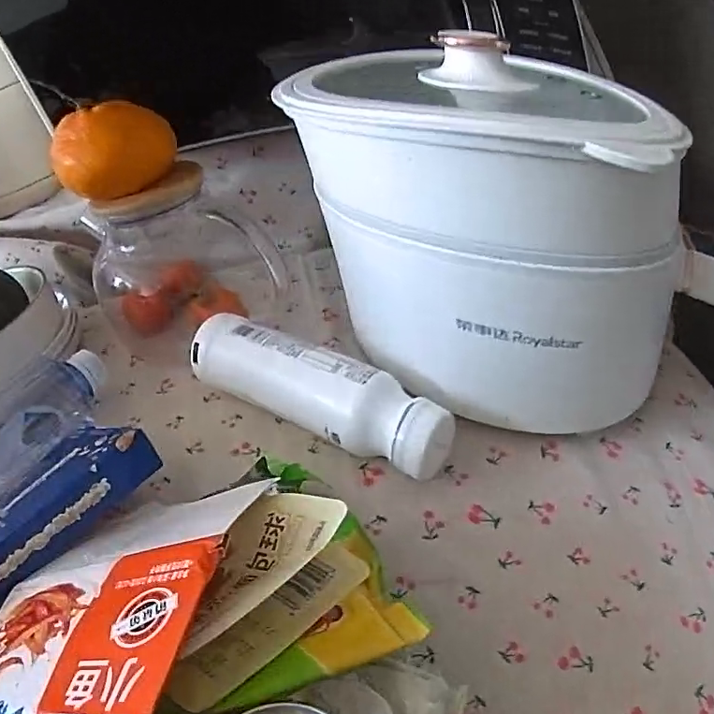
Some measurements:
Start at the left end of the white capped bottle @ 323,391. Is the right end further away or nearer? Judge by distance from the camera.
nearer
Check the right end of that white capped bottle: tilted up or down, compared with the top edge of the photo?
down
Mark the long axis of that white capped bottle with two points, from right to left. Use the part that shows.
447,458 and 193,335
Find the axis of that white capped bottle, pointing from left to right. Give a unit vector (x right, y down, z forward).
x=0.82, y=0.33, z=-0.46
